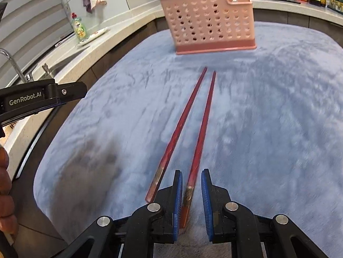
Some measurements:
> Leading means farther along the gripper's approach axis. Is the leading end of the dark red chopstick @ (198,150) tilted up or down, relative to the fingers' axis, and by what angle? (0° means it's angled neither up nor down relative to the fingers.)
Up by 38°
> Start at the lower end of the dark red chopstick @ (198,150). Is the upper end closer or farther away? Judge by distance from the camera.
Farther away
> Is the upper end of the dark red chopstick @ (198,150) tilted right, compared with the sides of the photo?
Yep
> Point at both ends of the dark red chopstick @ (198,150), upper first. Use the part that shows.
(215,71) and (180,228)
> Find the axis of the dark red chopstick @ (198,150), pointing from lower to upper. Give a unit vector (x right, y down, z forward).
x=0.28, y=-0.76, z=0.59
